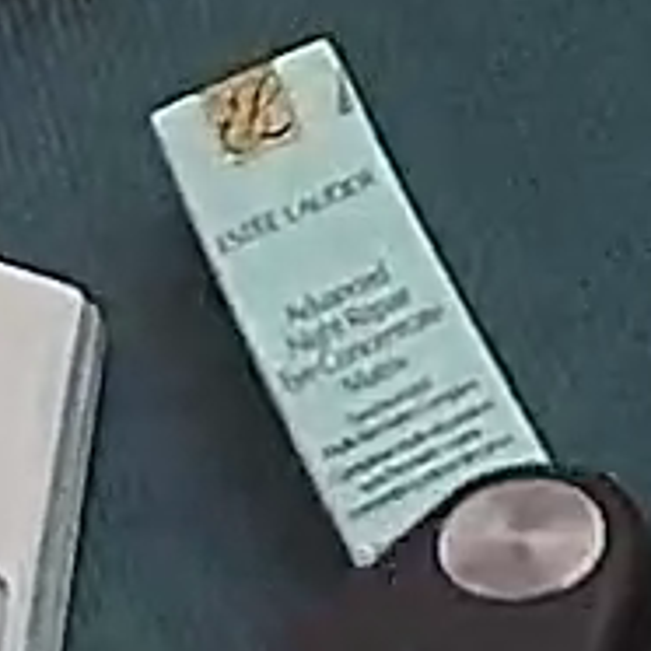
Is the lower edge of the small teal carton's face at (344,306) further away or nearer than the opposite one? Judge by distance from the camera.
Nearer.
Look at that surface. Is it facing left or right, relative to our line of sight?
Left.
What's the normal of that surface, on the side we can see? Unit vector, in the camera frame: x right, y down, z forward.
(-0.21, -0.38, -0.90)
